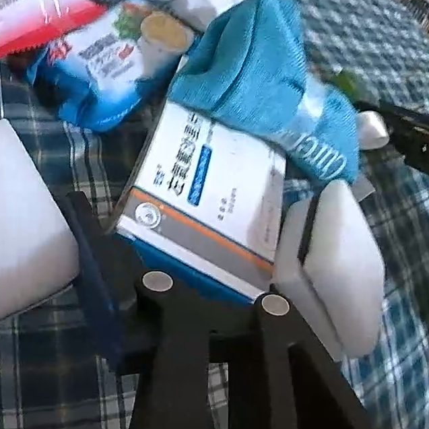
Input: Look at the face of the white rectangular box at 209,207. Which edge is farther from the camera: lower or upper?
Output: the upper edge
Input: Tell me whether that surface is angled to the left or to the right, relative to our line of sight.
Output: to the right
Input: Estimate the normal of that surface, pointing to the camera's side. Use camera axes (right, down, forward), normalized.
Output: x=0.53, y=-0.44, z=-0.73
